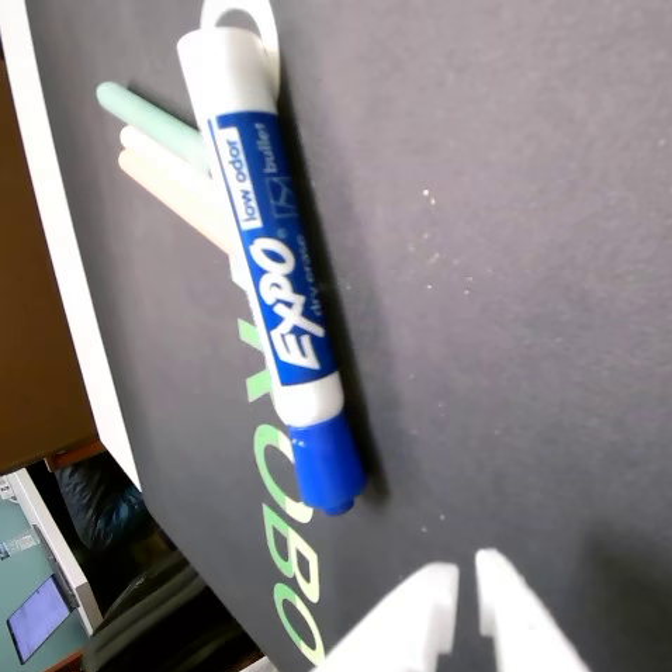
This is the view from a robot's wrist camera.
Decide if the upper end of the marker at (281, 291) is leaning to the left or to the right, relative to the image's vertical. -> left
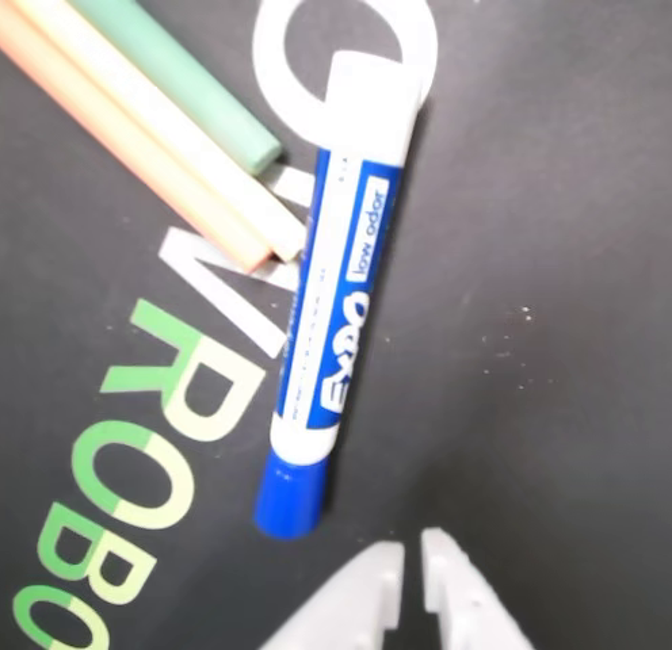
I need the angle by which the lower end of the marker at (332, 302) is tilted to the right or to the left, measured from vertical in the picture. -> left by 12°
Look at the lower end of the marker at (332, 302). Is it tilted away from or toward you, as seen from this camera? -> away
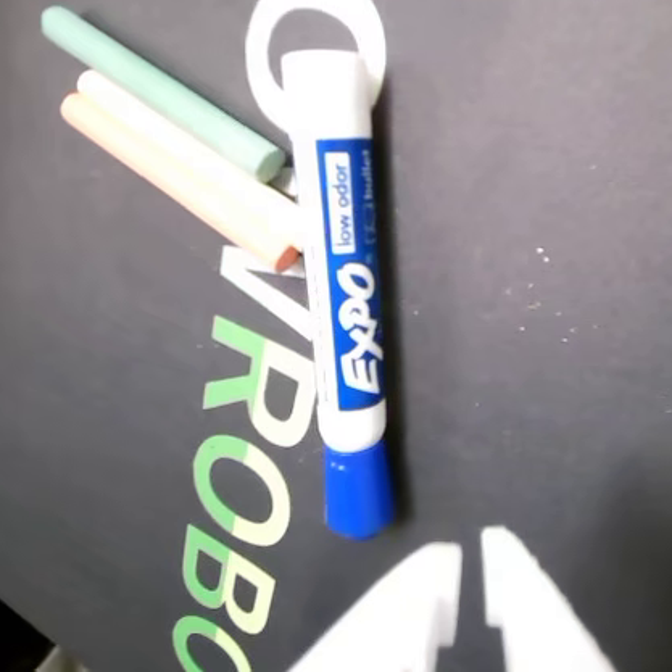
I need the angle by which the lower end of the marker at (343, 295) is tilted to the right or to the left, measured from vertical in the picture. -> right by 4°
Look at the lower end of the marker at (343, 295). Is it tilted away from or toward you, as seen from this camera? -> away
